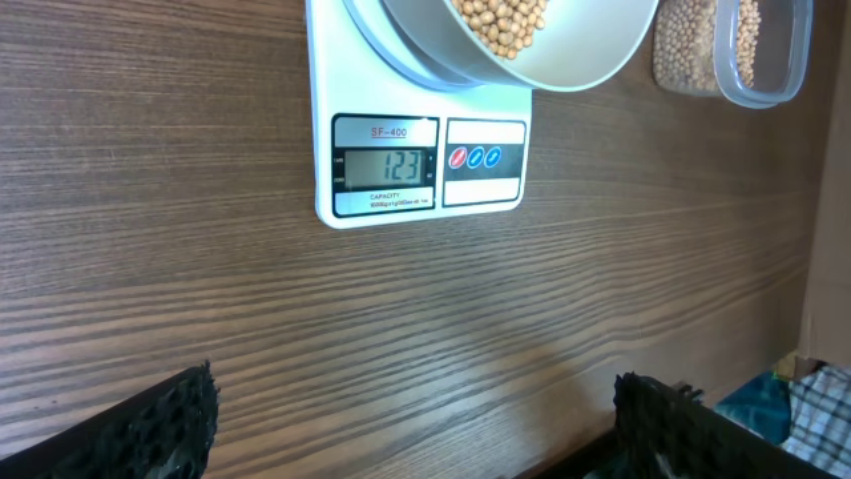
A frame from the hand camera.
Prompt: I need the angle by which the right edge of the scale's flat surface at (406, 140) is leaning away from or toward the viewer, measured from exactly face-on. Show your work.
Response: Normal (right, down, forward): x=0.55, y=0.24, z=-0.80
Result: 31 degrees away

